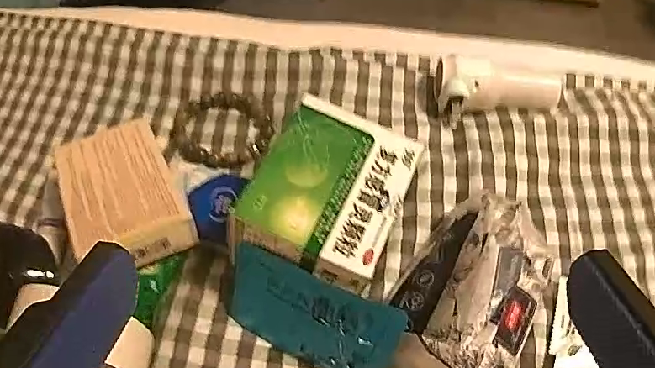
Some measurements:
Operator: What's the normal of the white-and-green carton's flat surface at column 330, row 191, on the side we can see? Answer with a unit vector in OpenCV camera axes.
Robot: (0.12, -0.50, -0.86)
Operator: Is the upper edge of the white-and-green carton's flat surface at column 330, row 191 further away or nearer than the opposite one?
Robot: Further away.
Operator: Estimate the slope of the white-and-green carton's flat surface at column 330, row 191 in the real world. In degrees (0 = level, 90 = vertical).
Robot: 10°.
